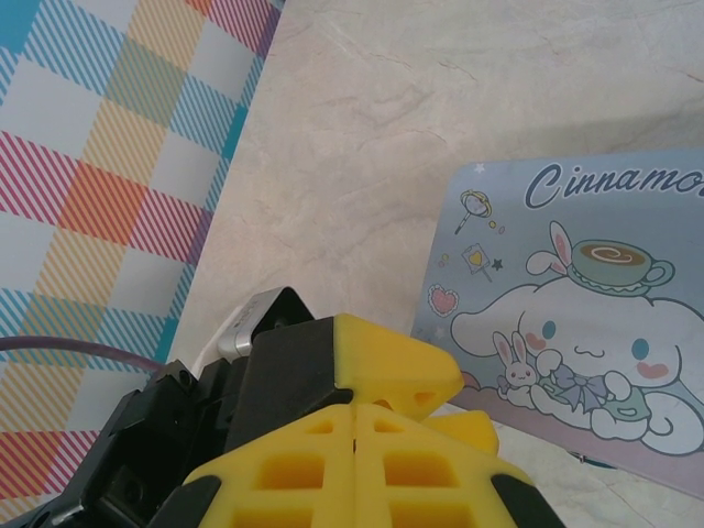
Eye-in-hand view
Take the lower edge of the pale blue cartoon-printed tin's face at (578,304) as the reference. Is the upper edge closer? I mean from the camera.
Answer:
No.
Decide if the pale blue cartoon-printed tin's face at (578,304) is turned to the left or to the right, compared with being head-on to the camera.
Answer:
To the left.
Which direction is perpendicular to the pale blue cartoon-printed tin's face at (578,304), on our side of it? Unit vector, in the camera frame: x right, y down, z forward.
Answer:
[-0.67, -0.24, -0.70]
